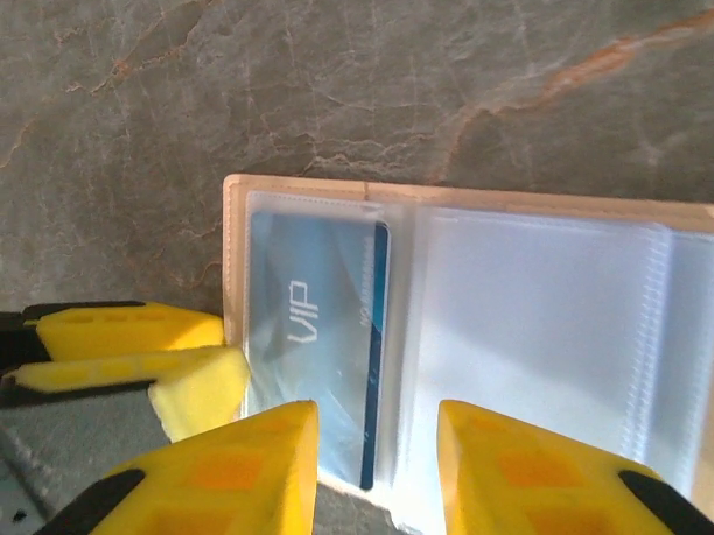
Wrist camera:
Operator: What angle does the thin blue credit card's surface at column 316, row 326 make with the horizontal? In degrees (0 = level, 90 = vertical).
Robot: 2 degrees.
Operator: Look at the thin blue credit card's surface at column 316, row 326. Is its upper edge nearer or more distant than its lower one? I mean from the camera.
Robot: Nearer.
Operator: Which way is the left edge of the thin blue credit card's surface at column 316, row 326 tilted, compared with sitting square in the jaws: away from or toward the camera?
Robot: Away.
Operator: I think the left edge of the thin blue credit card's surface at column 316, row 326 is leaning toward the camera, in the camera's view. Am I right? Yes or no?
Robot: No.
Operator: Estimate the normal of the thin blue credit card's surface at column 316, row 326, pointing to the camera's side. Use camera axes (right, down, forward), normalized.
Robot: x=-0.54, y=0.13, z=-0.83
